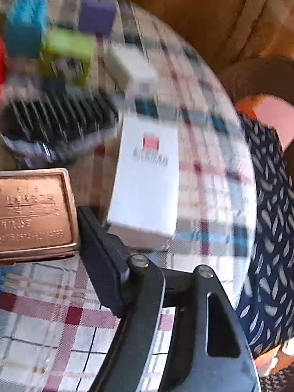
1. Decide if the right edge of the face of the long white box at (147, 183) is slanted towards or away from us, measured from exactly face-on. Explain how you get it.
Normal (right, down, forward): [0.41, -0.42, -0.81]
Result: away
